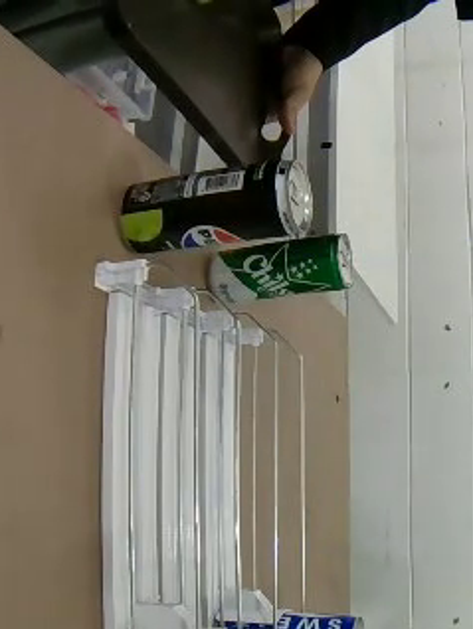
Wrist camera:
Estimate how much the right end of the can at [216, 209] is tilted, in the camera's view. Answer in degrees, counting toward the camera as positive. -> 23
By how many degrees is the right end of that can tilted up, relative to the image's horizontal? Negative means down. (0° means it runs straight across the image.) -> 8
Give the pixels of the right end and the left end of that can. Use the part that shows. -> [312, 197] and [120, 223]
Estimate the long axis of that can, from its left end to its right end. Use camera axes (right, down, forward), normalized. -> [0.93, -0.07, -0.36]
